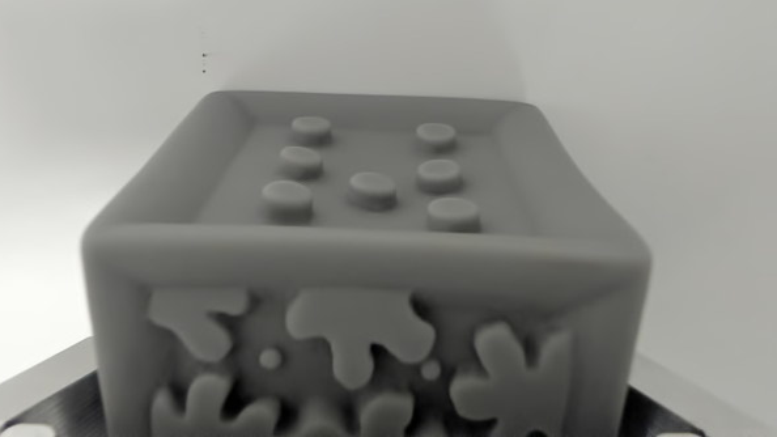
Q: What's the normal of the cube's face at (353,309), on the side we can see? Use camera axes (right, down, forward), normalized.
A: x=0.03, y=0.48, z=-0.87
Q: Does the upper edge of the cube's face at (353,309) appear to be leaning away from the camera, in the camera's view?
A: nope
